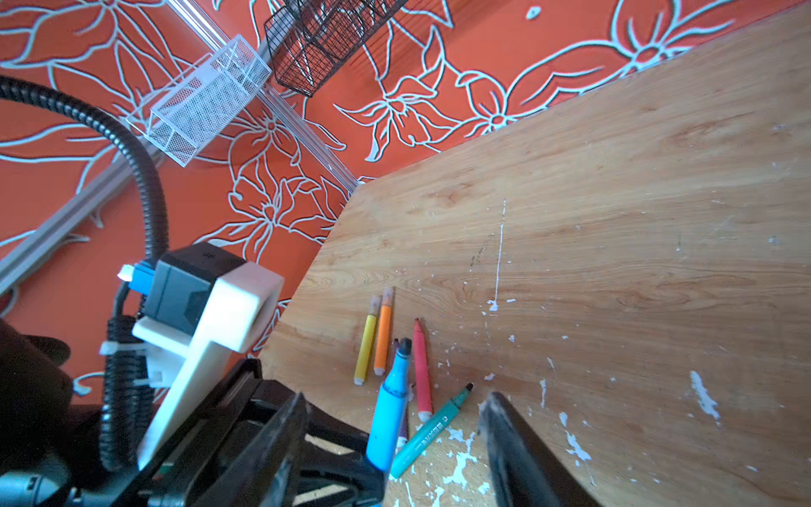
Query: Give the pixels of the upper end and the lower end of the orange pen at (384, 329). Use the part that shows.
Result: (389, 286) and (378, 375)
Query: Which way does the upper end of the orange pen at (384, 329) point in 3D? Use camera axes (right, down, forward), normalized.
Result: (0.05, -0.69, 0.72)
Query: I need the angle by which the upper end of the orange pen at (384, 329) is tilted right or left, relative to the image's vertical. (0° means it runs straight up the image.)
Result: Right by 7 degrees
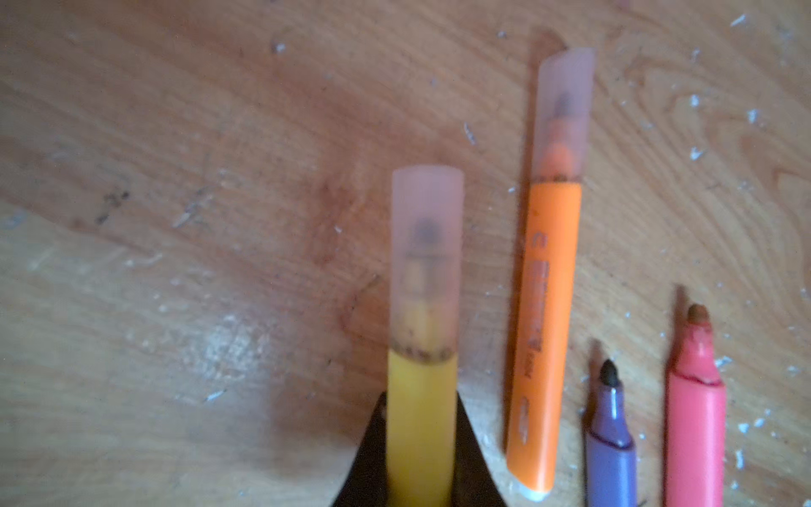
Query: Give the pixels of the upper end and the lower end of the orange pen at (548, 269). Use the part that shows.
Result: (569, 49) and (526, 497)
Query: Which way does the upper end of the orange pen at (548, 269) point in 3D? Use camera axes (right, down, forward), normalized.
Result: (0.07, -0.99, -0.10)
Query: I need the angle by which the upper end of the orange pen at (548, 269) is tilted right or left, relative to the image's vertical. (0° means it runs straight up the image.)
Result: Right by 5 degrees
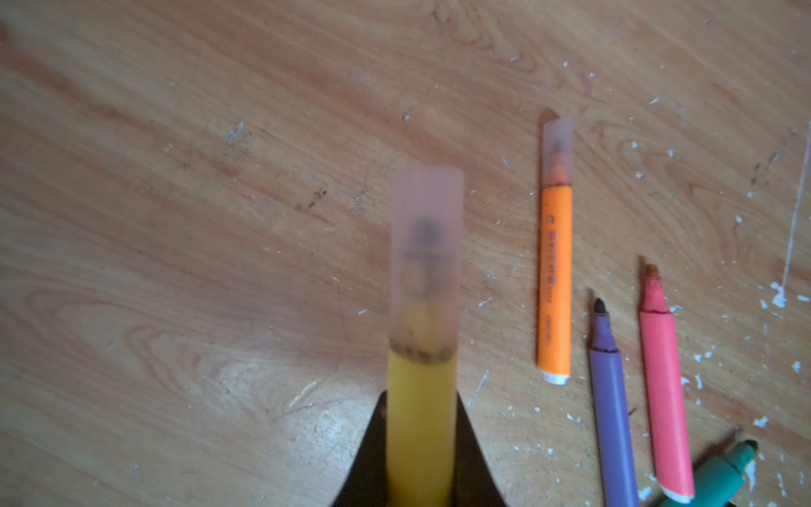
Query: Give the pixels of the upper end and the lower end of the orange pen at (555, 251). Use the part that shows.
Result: (558, 119) and (552, 383)
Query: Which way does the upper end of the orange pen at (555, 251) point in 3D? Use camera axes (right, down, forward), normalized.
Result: (0.06, -1.00, 0.04)
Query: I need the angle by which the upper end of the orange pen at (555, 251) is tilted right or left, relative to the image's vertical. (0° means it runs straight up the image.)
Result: Right by 1 degree
